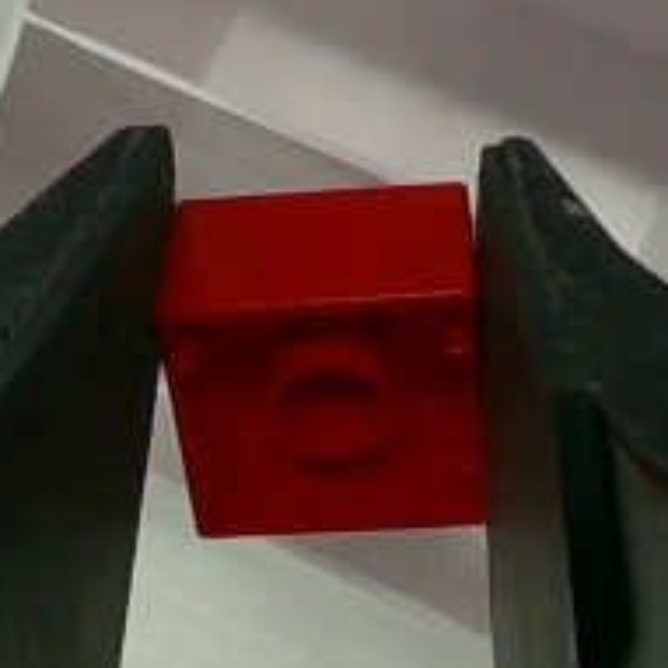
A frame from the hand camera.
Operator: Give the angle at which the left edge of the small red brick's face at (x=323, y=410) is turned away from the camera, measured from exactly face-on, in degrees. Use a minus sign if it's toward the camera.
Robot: 5
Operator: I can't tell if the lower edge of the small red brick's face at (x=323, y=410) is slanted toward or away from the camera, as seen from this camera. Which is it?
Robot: away
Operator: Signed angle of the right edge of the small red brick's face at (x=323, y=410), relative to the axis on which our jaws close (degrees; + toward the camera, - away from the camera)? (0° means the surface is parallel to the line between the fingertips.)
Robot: 2
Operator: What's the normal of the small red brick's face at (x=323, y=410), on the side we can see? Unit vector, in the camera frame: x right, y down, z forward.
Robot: (-0.06, 0.54, -0.84)
